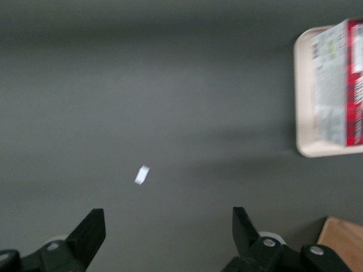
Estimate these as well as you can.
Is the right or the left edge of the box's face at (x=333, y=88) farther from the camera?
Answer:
the left edge
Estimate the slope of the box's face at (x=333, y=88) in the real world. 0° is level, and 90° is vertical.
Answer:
85 degrees
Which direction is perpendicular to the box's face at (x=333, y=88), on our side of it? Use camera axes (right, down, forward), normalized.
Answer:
[-0.98, 0.12, 0.15]
